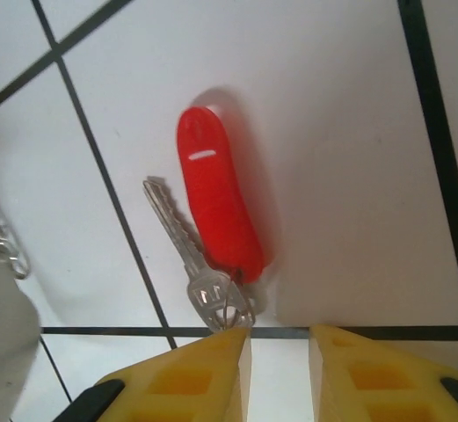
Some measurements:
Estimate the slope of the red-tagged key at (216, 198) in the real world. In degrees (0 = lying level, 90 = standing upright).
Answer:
0 degrees.
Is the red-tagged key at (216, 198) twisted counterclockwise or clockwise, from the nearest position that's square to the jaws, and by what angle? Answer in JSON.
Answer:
{"direction": "CCW", "degrees": 12}
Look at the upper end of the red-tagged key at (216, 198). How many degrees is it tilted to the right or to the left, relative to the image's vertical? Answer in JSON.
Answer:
{"direction": "left", "degrees": 15}
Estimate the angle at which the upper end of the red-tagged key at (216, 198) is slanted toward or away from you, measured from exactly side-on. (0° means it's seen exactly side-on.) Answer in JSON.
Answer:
{"direction": "toward", "degrees": 8}
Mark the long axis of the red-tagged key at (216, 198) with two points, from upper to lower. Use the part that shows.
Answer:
(192, 107) and (240, 285)
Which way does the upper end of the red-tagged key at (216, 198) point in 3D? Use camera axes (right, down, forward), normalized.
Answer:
x=-0.25, y=-0.95, z=-0.18
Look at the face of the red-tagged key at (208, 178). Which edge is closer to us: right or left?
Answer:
The right edge.
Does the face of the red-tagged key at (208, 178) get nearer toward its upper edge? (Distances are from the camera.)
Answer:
Yes.
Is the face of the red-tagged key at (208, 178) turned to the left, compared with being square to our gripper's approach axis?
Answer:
Yes.
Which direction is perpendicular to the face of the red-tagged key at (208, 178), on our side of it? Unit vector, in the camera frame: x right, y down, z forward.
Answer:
x=-0.62, y=0.28, z=-0.74
